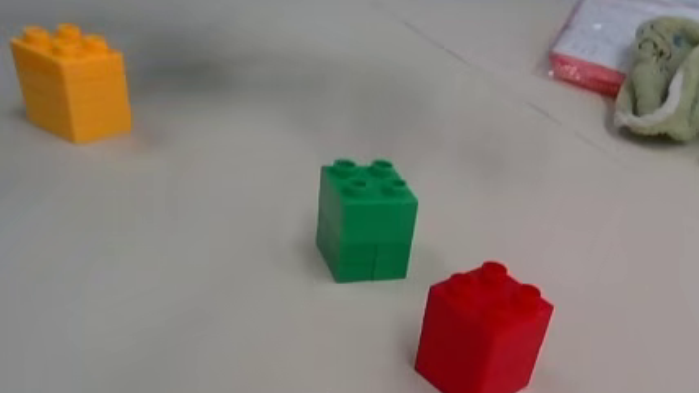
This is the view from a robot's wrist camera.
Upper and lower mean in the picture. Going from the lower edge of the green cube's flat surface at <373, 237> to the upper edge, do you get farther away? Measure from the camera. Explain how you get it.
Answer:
Normal (right, down, forward): x=0.25, y=0.45, z=-0.86
Result: no
